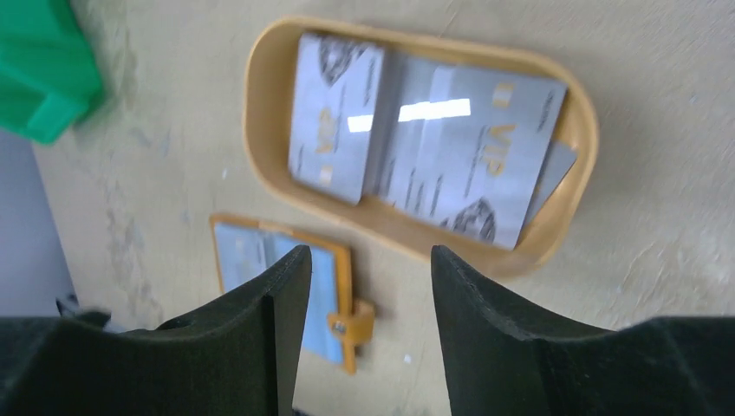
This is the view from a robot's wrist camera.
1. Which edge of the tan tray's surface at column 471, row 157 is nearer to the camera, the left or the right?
right
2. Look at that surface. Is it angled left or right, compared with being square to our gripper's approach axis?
left
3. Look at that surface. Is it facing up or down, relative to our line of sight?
down
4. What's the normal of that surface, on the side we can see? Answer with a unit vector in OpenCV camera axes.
x=-0.50, y=0.26, z=-0.83
